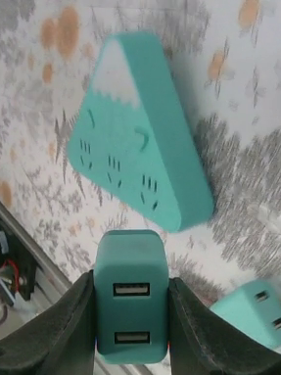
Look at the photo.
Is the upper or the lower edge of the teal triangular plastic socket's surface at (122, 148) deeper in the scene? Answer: Lower
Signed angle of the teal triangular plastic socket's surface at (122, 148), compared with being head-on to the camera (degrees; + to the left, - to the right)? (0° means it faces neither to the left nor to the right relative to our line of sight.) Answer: 56
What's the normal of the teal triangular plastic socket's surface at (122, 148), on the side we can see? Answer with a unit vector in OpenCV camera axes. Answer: (-0.79, 0.25, -0.56)
